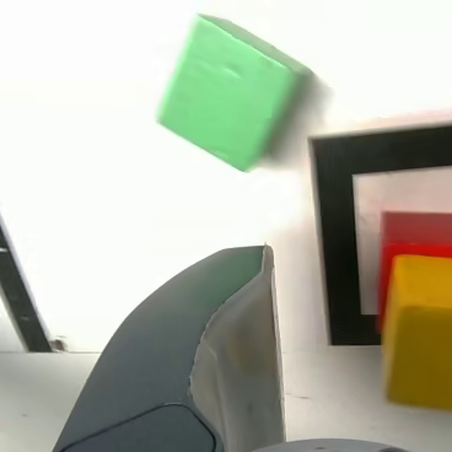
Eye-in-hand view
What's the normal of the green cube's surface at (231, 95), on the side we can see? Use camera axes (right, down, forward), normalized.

x=-0.24, y=0.31, z=-0.92

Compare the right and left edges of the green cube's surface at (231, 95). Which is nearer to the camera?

The right edge

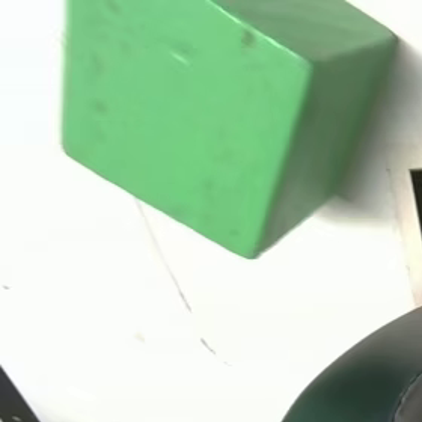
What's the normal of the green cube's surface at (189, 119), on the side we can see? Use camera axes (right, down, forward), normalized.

x=-0.53, y=0.36, z=-0.77

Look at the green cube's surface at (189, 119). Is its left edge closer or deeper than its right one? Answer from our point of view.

Deeper

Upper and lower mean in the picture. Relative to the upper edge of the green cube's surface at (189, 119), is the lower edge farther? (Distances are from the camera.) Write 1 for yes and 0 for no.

1

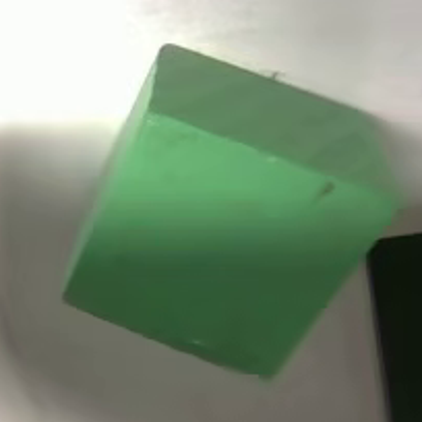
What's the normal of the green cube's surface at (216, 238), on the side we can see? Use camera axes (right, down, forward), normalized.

x=0.01, y=0.42, z=-0.91

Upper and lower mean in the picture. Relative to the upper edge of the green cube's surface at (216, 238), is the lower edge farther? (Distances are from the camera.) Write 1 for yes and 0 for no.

1

